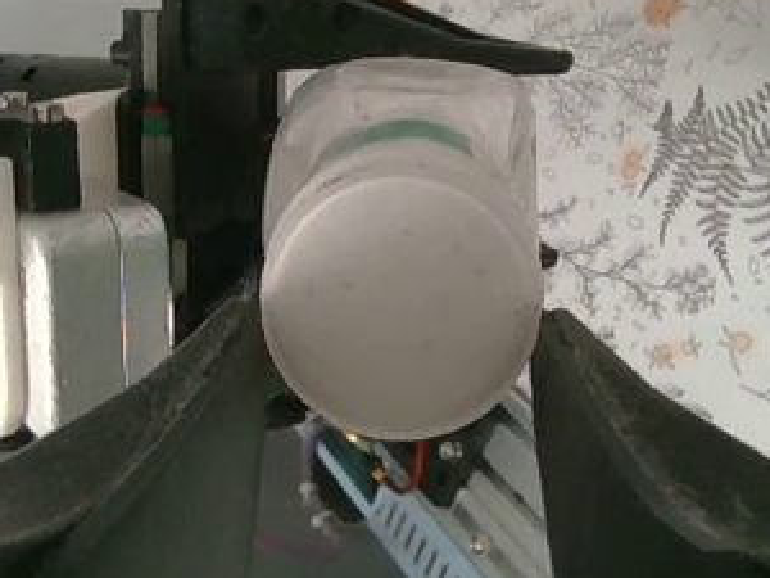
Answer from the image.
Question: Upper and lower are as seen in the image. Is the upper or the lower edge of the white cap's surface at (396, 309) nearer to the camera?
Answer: Upper

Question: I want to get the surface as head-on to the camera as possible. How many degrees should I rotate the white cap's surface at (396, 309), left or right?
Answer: Turn it 2 deg right

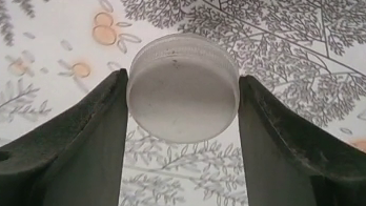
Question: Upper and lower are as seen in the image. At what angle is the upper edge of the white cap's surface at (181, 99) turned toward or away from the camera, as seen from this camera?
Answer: 39 deg toward

